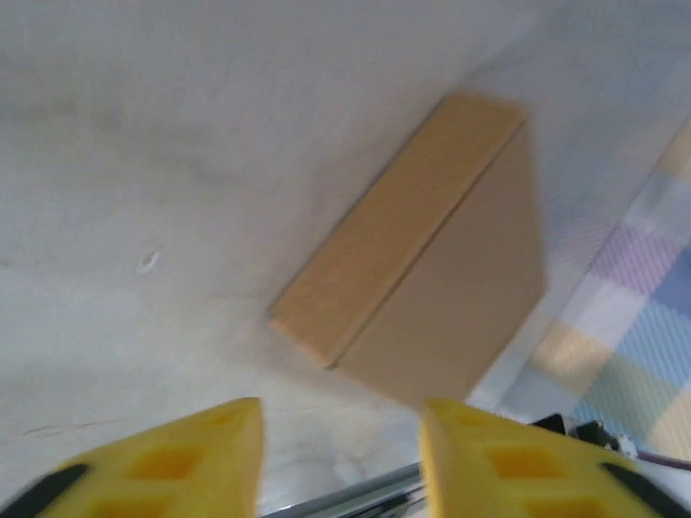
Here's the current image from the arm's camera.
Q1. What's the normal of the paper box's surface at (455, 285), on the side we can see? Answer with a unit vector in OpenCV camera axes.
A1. (0.66, 0.45, -0.60)

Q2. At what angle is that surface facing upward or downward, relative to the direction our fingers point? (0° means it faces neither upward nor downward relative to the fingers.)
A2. down by 11 degrees

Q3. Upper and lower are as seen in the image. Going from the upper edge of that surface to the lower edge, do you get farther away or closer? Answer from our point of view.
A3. farther away

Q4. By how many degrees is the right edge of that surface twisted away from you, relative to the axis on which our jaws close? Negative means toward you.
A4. 40

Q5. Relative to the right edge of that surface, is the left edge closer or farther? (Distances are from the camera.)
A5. closer

